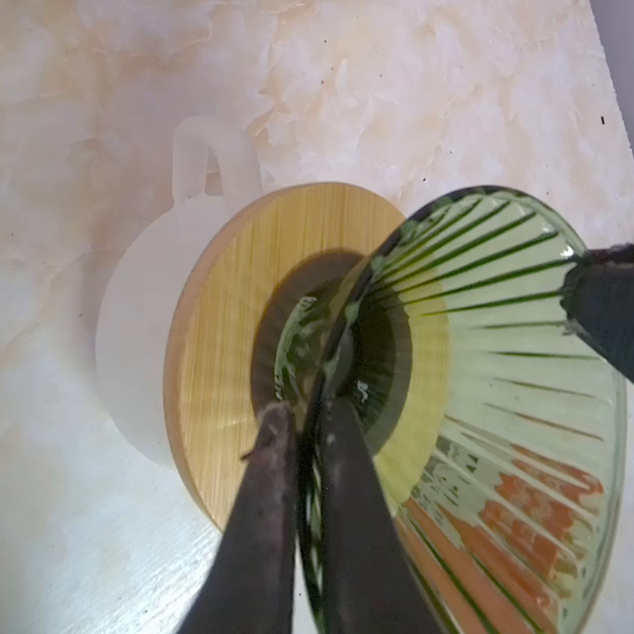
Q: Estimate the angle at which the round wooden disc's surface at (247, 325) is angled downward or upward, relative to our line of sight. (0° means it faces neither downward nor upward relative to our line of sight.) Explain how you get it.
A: Normal (right, down, forward): (0.59, 0.12, -0.79)
Result: 10 deg downward
